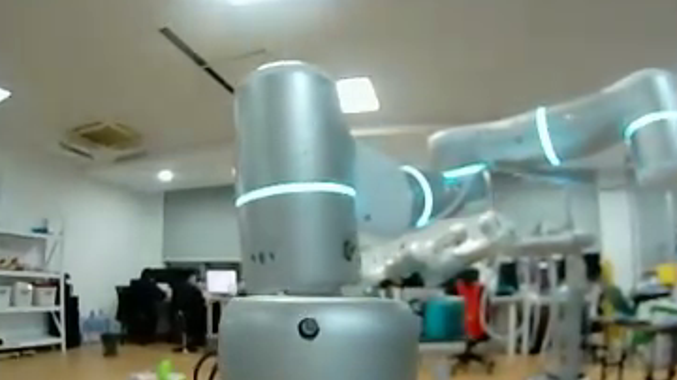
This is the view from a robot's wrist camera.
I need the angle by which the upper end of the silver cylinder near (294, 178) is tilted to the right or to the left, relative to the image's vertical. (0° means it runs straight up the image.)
To the left by 3°.
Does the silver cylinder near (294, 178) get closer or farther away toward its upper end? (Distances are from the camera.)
Farther away.
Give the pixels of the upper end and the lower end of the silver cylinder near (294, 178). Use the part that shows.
(288, 62) and (301, 294)
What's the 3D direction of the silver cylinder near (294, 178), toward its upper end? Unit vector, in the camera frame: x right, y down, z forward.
[-0.07, -0.98, 0.20]
